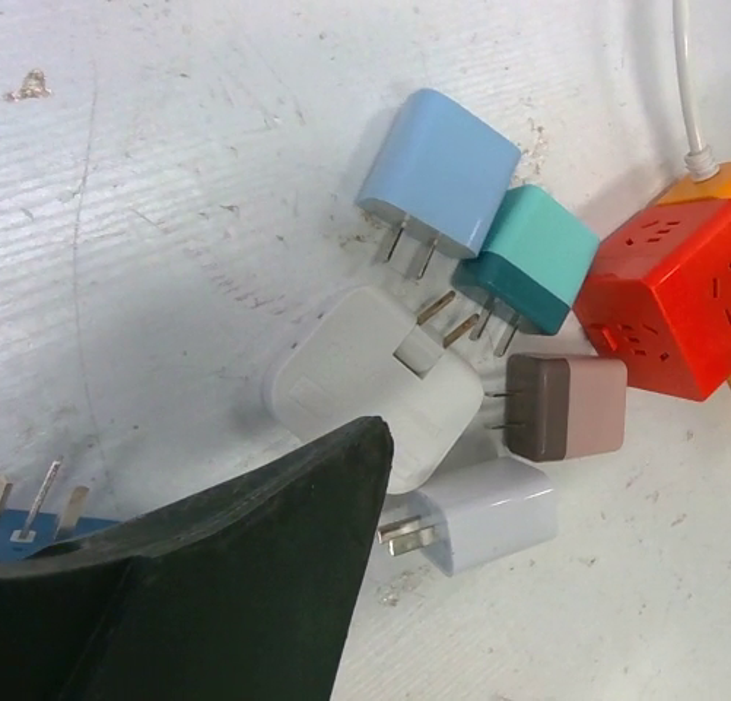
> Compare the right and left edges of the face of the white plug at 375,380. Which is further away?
The right edge.
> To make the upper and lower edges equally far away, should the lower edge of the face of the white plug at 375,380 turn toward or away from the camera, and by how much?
Turn it 6 degrees toward the camera.
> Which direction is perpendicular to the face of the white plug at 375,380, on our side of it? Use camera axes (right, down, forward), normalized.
[0.29, 0.06, -0.95]
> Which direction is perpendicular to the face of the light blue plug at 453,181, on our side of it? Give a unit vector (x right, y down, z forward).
[0.27, 0.08, -0.96]
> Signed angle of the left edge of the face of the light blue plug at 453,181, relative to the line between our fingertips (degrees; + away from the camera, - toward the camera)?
-36
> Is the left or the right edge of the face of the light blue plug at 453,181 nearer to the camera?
The left edge.
